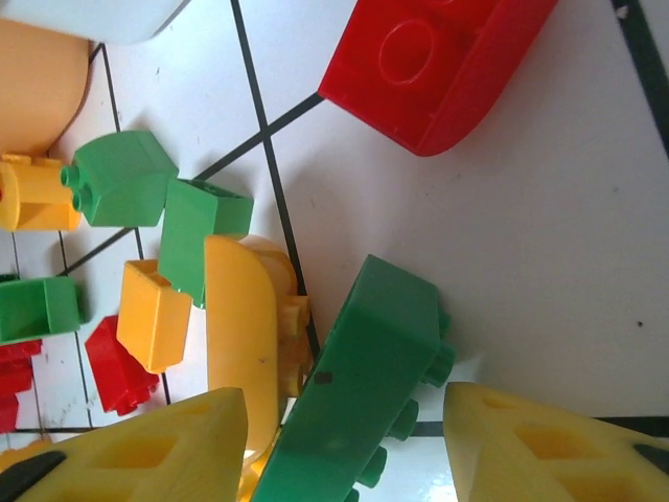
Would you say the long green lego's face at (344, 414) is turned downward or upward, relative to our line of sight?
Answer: downward
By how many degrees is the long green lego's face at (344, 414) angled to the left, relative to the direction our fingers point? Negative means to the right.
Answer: 12
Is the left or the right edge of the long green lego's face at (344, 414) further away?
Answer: the left edge
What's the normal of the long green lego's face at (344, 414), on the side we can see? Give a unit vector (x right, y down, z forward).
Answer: [-0.22, 0.27, -0.94]
